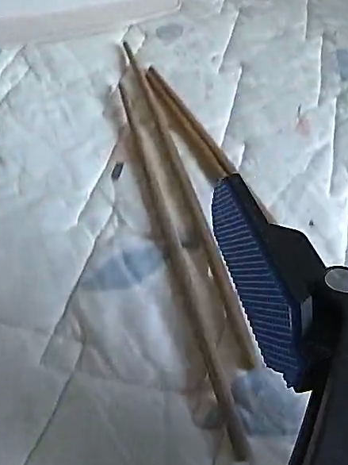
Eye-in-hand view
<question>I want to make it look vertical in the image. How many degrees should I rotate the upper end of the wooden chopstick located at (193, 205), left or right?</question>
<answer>turn it right by 22°</answer>
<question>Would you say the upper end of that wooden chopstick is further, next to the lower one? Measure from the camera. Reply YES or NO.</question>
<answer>YES</answer>
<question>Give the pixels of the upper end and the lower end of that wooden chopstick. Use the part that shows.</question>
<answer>(125, 41) and (255, 367)</answer>
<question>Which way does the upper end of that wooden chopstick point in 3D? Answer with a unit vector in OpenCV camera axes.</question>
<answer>x=-0.31, y=-0.85, z=0.42</answer>
